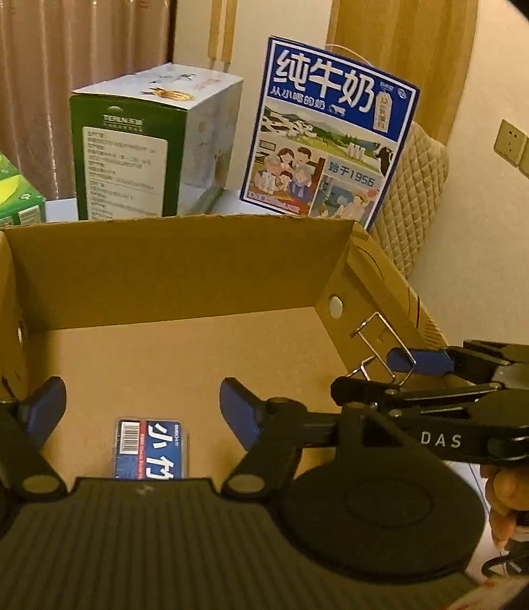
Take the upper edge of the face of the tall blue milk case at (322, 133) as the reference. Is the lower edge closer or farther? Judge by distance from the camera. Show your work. Normal (right, down, forward): [-0.20, 0.65, -0.73]
Result: Farther.
